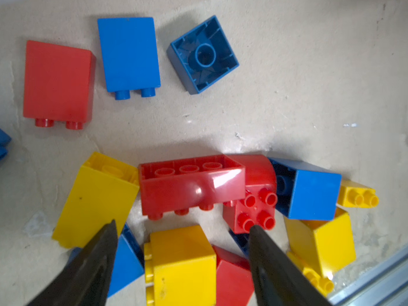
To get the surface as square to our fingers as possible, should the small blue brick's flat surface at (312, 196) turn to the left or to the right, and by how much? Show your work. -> Normal (right, down, forward): x=0.30, y=0.21, z=-0.93
Fingers: x=-0.10, y=-0.56, z=0.82
Result: Turn it 12° left.
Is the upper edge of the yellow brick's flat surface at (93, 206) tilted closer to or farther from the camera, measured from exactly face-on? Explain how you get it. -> Normal (right, down, forward): x=0.31, y=0.22, z=-0.92
Result: Closer.
